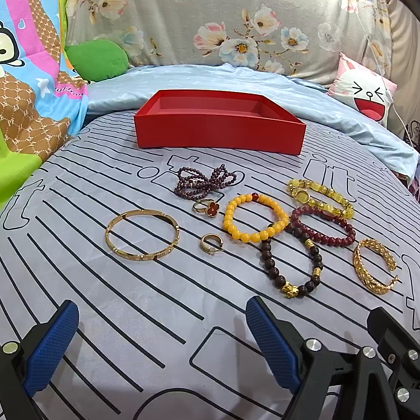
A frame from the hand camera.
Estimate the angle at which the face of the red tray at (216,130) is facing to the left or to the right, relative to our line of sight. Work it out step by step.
Normal (right, down, forward): [0.05, 0.66, -0.75]
Result: right by 6 deg
